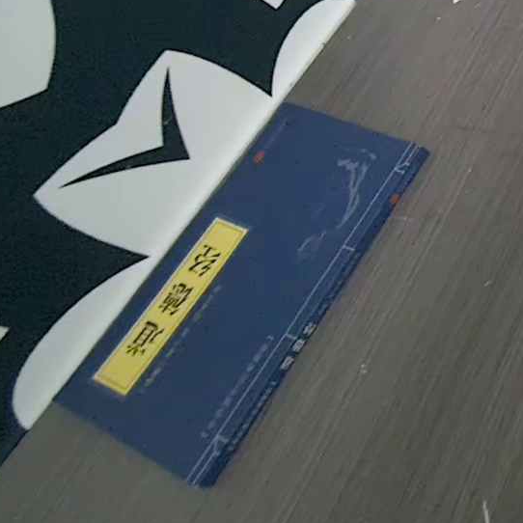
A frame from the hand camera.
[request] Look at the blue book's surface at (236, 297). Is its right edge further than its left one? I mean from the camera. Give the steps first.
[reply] Normal (right, down, forward): x=-0.67, y=-0.37, z=-0.65
Result: no
